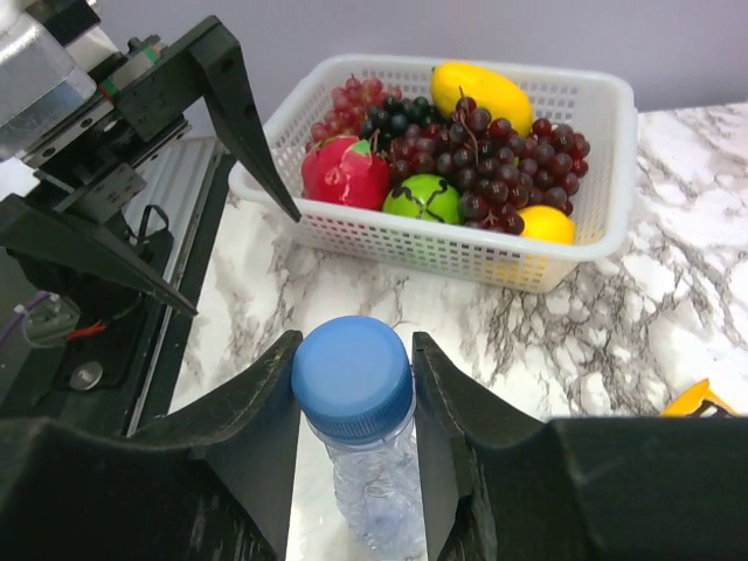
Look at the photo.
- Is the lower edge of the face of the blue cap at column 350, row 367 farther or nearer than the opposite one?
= nearer
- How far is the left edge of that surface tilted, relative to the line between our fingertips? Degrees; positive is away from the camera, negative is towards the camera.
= 5
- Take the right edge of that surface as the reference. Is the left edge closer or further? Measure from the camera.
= further
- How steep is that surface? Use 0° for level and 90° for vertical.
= 3°
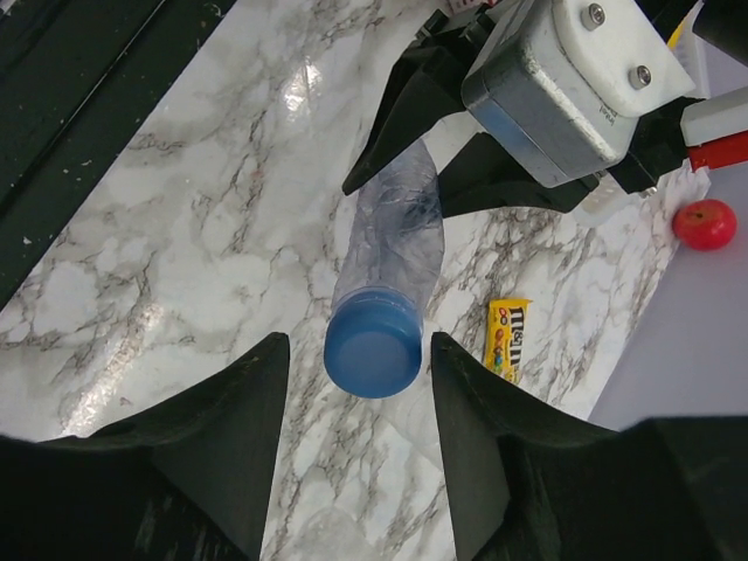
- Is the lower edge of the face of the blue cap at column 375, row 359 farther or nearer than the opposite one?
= farther
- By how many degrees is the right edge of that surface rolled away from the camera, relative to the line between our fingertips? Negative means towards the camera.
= 4
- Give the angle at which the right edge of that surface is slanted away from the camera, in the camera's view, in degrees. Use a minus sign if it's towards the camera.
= 5
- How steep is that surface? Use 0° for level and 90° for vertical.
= 28°
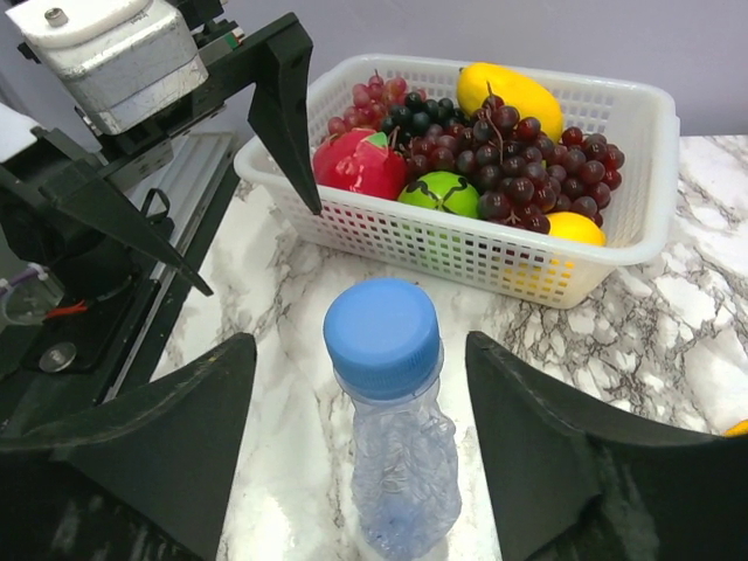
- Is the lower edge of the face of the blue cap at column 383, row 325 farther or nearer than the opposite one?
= nearer
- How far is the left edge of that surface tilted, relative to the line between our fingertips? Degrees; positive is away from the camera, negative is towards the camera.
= 8
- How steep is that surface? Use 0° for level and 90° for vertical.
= 9°
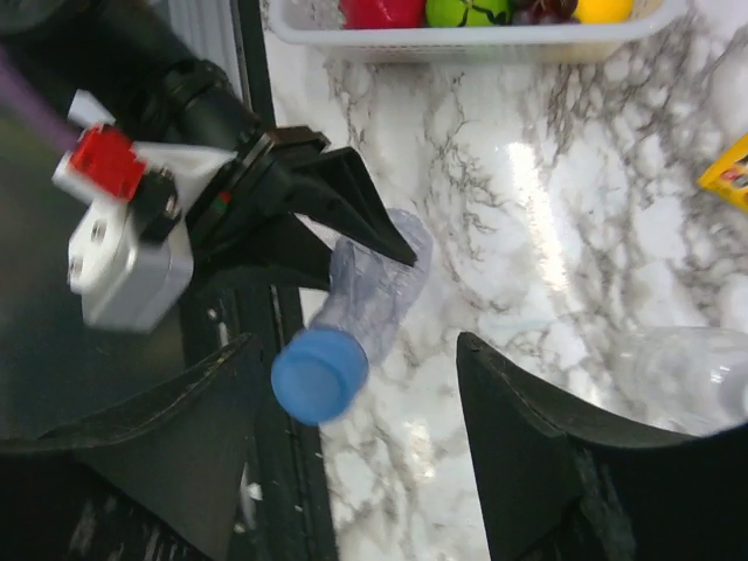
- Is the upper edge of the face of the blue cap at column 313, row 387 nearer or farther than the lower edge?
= nearer
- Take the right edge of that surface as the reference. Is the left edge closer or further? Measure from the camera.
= further
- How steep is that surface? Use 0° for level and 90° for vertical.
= 17°
